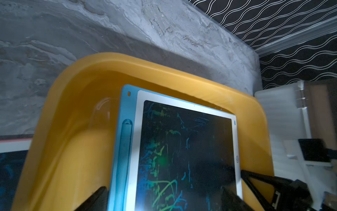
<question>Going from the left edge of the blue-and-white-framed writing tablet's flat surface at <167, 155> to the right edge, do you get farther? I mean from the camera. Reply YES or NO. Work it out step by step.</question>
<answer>Normal (right, down, forward): (0.57, -0.10, -0.82)
Result: YES</answer>
